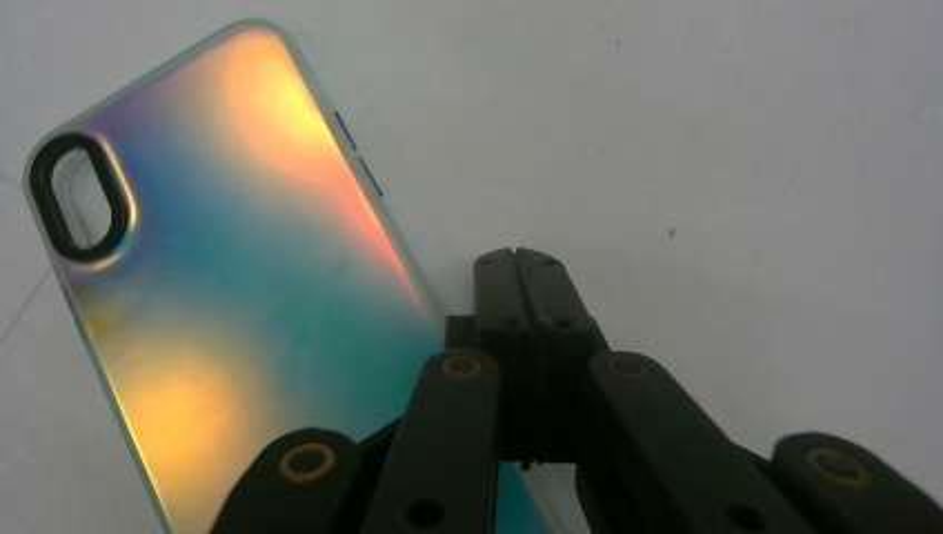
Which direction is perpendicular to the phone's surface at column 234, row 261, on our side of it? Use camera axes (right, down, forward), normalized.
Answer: x=-0.06, y=-0.10, z=-0.99
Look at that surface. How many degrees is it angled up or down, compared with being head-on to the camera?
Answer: 8 degrees up
